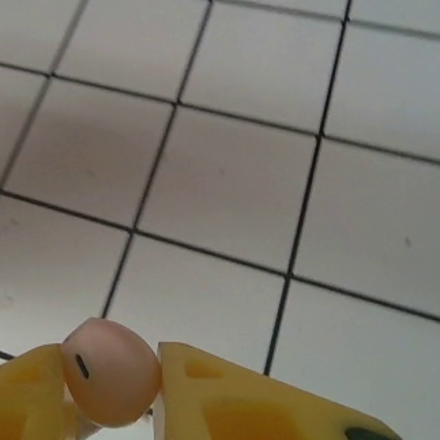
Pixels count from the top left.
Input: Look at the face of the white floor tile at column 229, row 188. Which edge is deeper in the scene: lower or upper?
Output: Upper
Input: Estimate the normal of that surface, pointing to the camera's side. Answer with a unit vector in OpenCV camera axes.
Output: x=0.06, y=-0.34, z=-0.94
